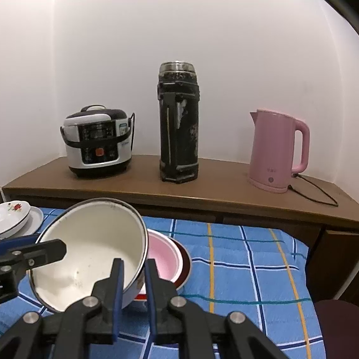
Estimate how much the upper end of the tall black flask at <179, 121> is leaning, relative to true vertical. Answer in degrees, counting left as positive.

1

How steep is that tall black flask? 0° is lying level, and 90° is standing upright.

87°

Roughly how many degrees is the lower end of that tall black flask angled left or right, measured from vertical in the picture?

Right by 2°

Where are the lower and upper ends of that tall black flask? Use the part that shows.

<179, 183> and <175, 61>

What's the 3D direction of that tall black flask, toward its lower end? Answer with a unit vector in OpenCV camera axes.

x=-0.03, y=0.95, z=0.31

